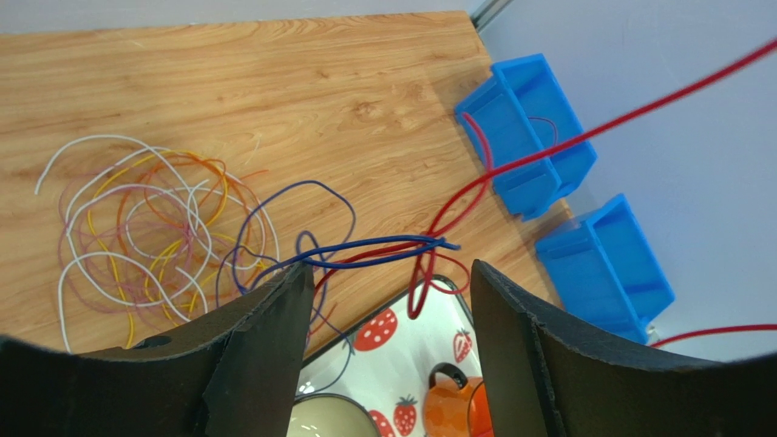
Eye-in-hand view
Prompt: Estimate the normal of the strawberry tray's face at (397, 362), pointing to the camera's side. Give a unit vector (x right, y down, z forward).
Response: x=0.53, y=-0.27, z=-0.80

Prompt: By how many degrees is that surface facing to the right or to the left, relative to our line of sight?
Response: to the right by 33°

